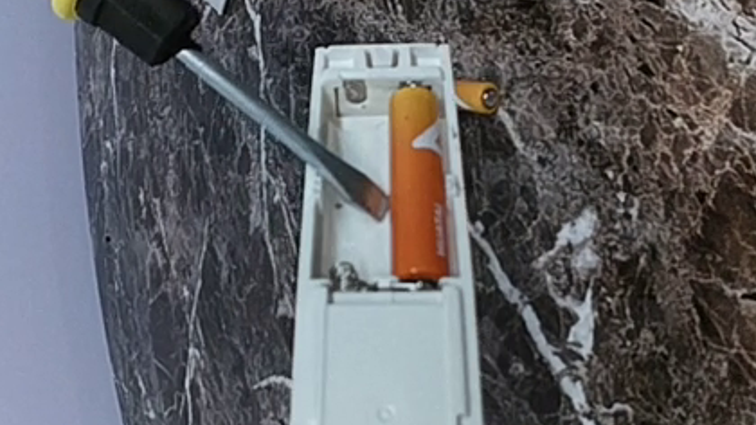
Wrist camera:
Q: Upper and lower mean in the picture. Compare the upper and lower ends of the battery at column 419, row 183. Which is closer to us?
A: lower
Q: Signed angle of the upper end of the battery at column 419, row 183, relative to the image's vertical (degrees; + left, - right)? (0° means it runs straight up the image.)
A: 3
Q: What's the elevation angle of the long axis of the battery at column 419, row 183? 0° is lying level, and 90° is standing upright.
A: 20 degrees
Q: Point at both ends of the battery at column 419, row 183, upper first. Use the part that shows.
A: column 414, row 85 and column 423, row 282
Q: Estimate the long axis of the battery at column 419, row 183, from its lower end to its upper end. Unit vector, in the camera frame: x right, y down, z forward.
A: x=0.00, y=-0.86, z=0.52
